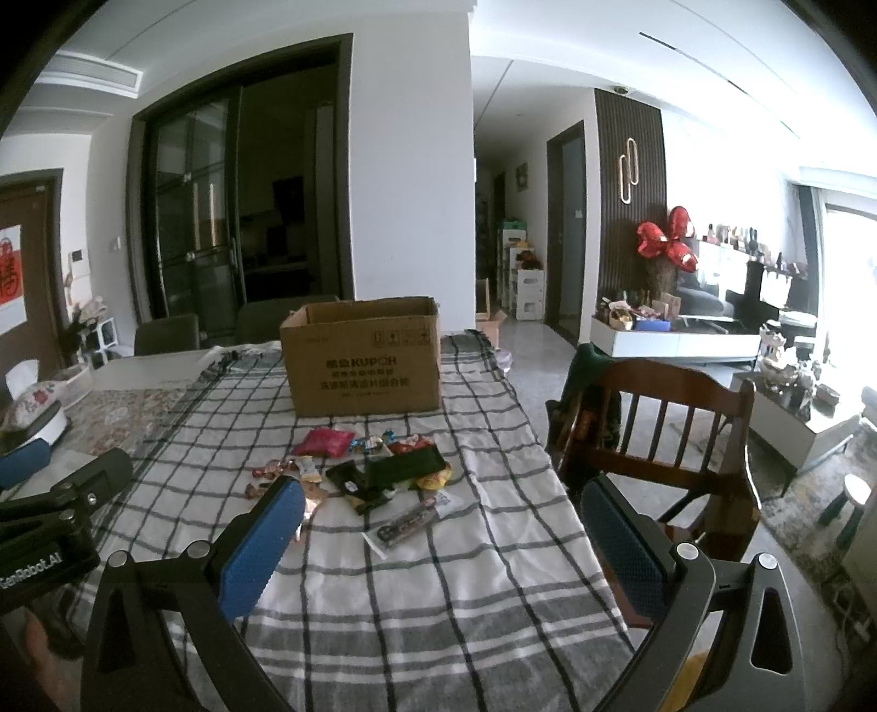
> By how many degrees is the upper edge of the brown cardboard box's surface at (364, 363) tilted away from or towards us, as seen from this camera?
24 degrees towards us
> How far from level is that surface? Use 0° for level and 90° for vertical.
88 degrees
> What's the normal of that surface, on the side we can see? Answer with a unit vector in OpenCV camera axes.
x=0.08, y=0.38, z=-0.92
